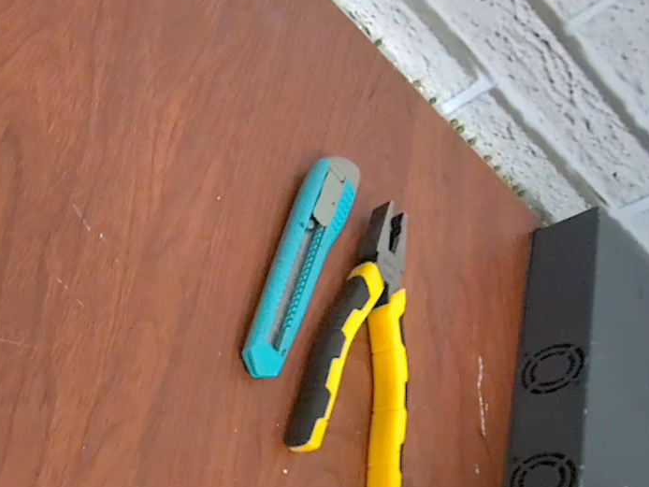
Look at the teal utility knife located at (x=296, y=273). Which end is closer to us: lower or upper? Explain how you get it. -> Ends: lower (x=256, y=377); upper (x=339, y=157)
Axis, upper to lower (right, down, forward): [-0.23, 0.70, -0.68]
Result: The lower end.
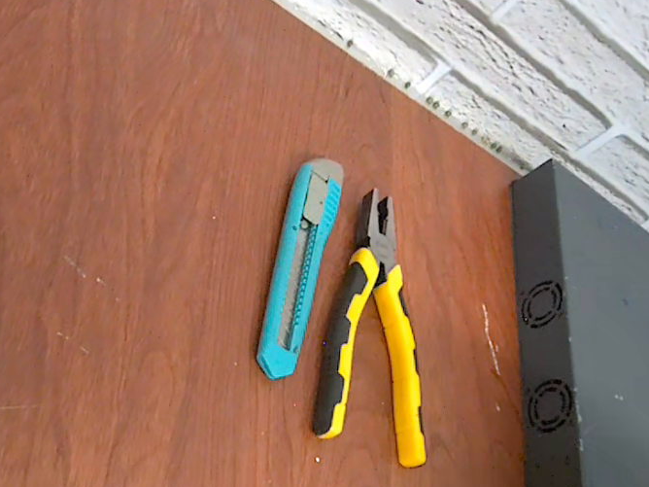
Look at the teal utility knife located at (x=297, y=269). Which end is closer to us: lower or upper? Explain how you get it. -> Ends: lower (x=272, y=378); upper (x=323, y=157)
Axis, upper to lower (right, down, forward): [-0.17, 0.79, -0.59]
Result: The lower end.
